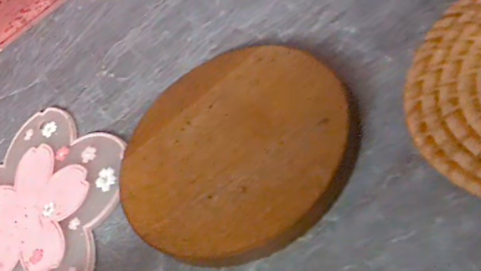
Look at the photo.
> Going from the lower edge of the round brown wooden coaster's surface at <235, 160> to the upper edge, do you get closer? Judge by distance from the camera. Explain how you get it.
Normal (right, down, forward): (-0.46, -0.44, -0.77)
Result: no
